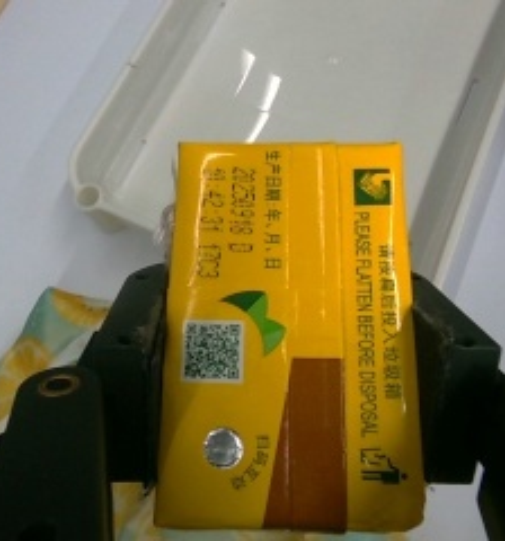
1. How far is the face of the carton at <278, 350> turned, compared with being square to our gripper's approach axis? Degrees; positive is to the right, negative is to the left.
-2
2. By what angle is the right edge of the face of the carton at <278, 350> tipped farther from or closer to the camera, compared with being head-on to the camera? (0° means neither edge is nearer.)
4 degrees farther from the camera
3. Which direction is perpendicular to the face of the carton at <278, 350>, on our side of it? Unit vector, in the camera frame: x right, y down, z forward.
[0.01, -0.28, -0.96]
